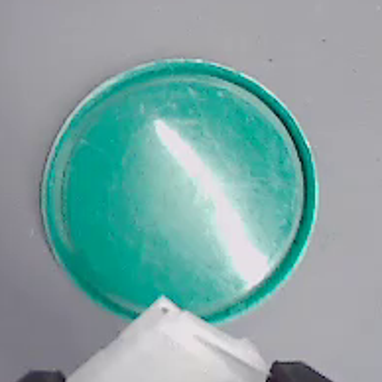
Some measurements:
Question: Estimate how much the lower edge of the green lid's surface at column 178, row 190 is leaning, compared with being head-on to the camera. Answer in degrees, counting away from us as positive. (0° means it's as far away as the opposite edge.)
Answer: -1

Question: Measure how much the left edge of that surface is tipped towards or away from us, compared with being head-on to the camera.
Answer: Towards us by 6 deg.

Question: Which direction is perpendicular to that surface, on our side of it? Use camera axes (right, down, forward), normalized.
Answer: (0.12, -0.01, -0.99)

